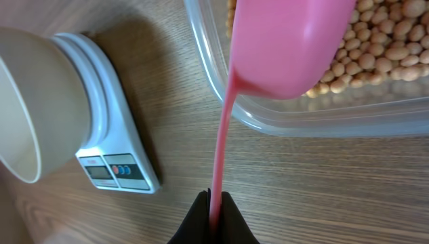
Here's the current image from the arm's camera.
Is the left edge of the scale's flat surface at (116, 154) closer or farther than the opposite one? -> farther
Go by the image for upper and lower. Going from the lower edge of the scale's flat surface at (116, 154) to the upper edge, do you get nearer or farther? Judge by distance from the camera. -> nearer
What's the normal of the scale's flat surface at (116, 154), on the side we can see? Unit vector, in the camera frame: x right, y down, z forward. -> [-0.47, 0.42, -0.78]
